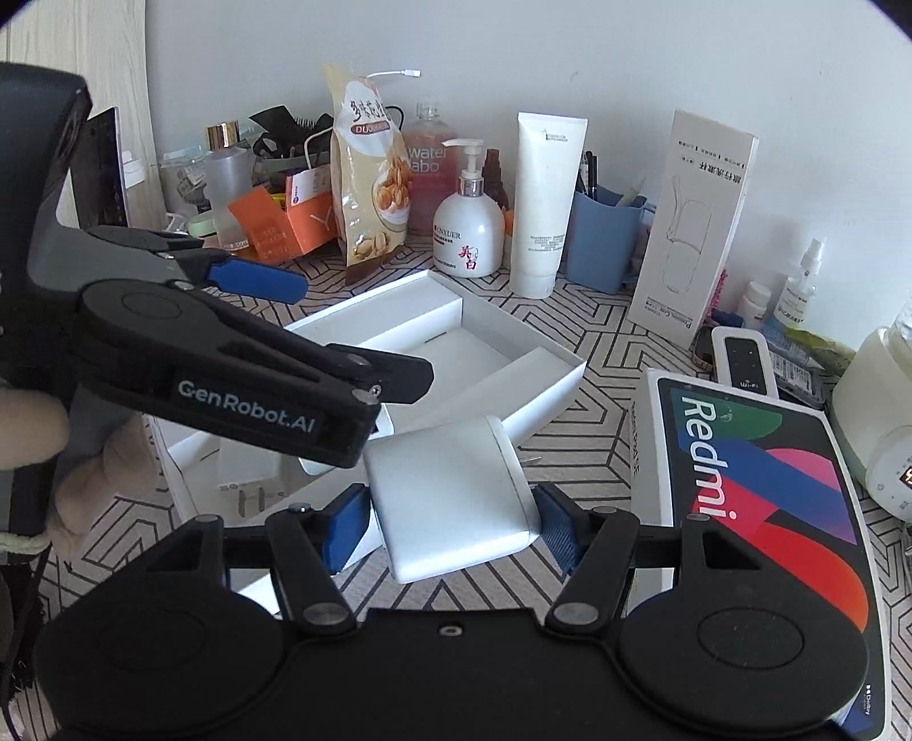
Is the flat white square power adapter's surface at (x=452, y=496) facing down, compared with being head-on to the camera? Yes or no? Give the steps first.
Normal (right, down, forward): x=0.06, y=-0.63, z=-0.77
Result: No.
